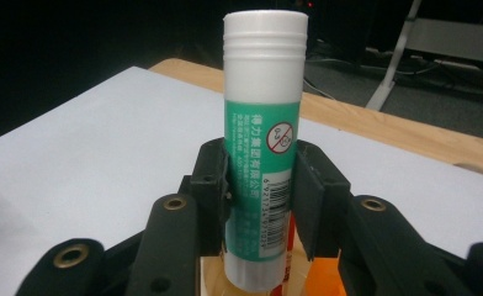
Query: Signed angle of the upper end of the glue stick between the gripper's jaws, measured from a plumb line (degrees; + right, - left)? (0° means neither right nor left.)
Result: 0
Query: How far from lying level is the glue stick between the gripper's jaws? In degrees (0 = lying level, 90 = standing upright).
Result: 63 degrees
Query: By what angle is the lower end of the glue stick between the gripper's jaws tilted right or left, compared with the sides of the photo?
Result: 2 degrees left
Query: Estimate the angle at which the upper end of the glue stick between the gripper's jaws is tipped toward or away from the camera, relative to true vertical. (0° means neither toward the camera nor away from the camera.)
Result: 27 degrees away
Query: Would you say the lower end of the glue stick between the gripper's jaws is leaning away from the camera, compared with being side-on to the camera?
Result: yes
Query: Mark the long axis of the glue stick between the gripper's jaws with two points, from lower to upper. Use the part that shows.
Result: (256,292) and (264,10)
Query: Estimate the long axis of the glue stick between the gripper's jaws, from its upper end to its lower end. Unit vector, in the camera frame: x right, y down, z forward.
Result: (-0.01, 0.96, 0.28)
